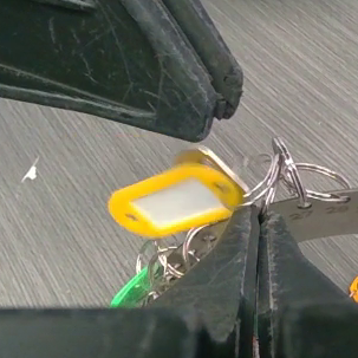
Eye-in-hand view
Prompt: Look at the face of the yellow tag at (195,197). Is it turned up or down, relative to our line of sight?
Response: Up.

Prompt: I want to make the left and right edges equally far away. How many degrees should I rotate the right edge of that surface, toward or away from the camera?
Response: Turn it away from the camera by 8 deg.

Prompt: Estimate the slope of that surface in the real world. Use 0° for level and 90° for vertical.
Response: 15 deg.

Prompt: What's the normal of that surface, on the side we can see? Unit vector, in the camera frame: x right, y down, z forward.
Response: [-0.17, -0.30, -0.94]

